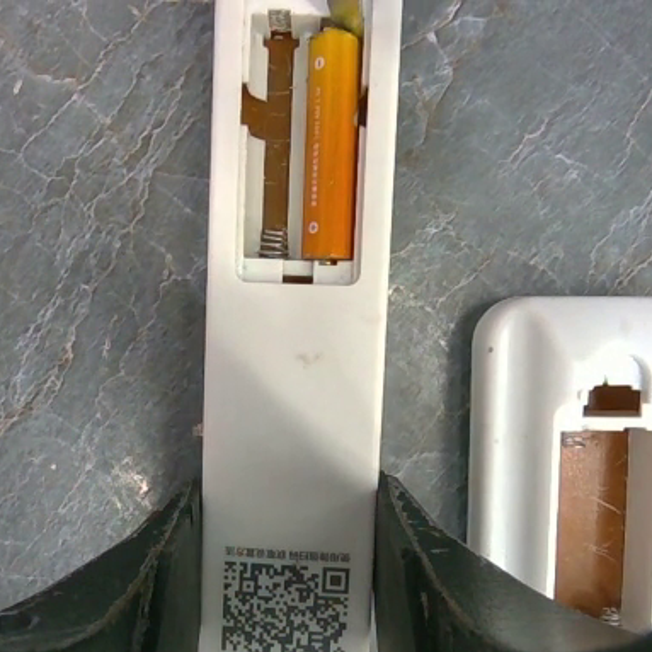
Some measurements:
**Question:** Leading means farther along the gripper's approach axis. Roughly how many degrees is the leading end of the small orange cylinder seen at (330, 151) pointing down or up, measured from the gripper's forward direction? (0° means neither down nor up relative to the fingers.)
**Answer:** up by 46 deg

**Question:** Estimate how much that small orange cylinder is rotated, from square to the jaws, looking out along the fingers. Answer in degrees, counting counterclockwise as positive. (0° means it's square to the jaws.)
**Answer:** -6

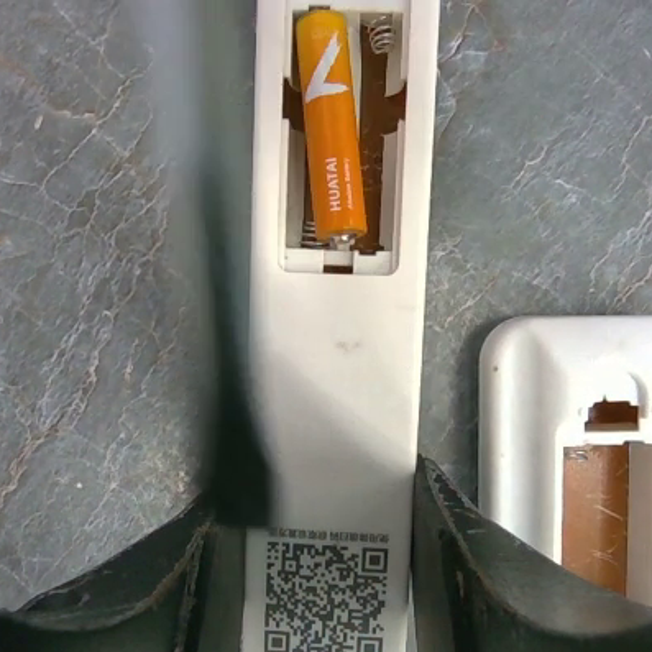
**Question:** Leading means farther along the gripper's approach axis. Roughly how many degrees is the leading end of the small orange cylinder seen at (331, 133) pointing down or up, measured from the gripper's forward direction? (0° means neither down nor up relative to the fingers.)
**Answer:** up by 42 deg

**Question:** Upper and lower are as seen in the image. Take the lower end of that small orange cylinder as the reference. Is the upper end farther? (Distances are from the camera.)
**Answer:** yes

